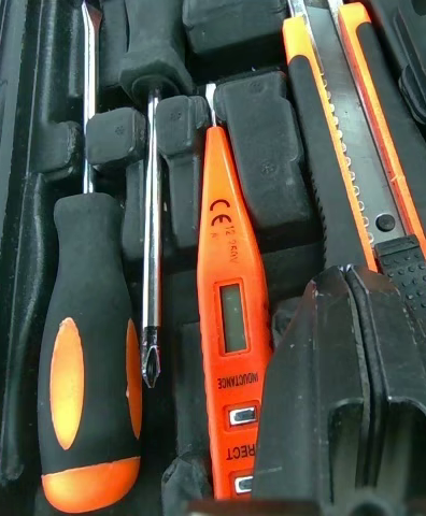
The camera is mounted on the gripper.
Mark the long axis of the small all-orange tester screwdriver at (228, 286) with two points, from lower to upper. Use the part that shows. (243, 497) and (216, 84)
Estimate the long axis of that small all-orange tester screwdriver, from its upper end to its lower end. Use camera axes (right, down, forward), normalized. (0.05, 0.92, -0.39)
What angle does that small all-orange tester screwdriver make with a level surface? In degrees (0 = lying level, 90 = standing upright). 0 degrees.
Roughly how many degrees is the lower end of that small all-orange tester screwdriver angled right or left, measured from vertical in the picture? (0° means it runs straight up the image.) 4 degrees right.
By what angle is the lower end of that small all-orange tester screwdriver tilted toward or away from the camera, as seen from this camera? 24 degrees toward.
